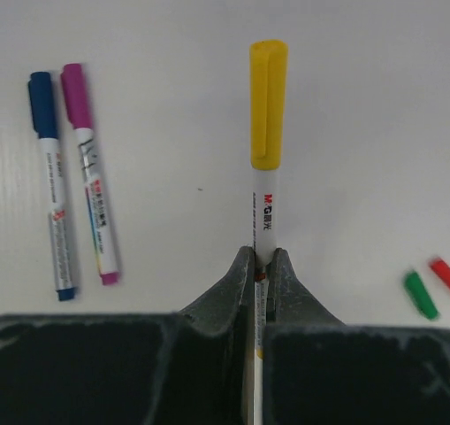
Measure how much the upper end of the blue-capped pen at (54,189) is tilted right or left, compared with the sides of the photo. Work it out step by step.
Ends: upper (40,71); lower (67,300)
Result: 7° left.
